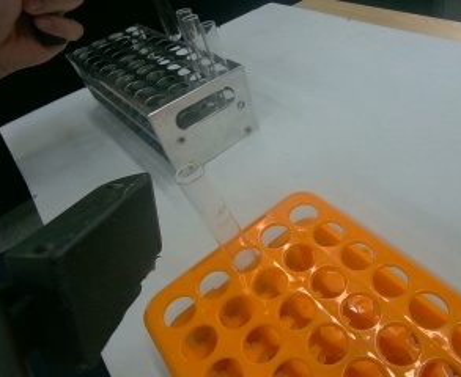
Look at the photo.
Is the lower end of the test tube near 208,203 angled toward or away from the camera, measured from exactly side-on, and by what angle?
Away from the camera by 36 degrees
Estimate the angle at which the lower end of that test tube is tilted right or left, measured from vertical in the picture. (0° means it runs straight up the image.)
Right by 35 degrees
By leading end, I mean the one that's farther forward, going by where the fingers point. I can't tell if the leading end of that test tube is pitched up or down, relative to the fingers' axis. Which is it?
Down
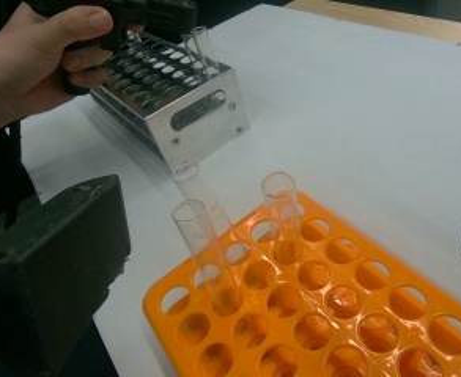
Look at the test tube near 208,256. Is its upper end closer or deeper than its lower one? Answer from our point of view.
Closer
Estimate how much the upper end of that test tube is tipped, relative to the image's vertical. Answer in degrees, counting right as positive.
-22
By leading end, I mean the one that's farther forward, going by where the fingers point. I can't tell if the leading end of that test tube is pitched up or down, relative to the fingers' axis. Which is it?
Down
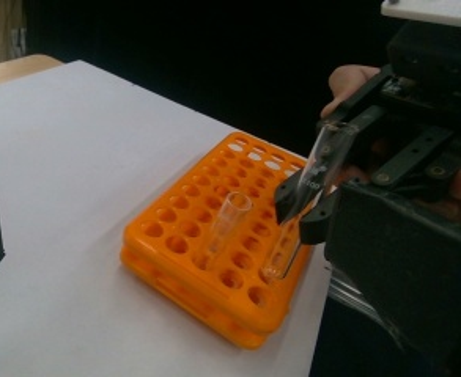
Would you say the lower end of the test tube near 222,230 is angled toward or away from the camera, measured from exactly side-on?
Away from the camera
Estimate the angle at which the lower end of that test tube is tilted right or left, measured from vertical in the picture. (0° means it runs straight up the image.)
Left by 30 degrees
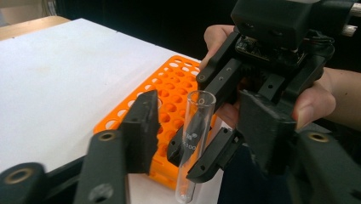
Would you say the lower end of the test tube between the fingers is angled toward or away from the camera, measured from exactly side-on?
Away from the camera
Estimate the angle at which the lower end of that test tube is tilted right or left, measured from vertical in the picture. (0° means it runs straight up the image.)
Left by 13 degrees
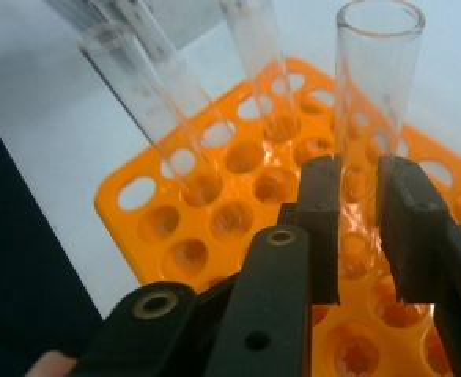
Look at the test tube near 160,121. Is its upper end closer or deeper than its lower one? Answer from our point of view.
Closer
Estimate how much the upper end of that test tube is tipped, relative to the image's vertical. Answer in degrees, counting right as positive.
-34
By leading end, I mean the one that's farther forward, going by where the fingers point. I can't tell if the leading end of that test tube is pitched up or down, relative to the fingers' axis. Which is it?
Down
